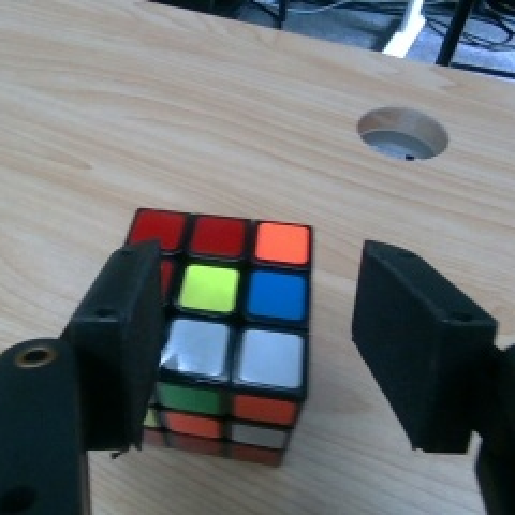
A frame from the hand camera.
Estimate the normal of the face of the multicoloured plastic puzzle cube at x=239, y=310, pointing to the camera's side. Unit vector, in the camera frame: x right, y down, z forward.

(0.03, -0.60, -0.80)

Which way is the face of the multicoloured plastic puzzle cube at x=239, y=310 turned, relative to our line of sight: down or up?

up

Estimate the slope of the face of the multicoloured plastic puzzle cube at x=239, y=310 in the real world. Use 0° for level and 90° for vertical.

3 degrees

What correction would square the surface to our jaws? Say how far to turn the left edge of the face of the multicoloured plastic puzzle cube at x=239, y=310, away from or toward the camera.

turn it toward the camera by 3 degrees

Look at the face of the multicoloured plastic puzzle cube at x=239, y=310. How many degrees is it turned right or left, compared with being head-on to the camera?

0 degrees

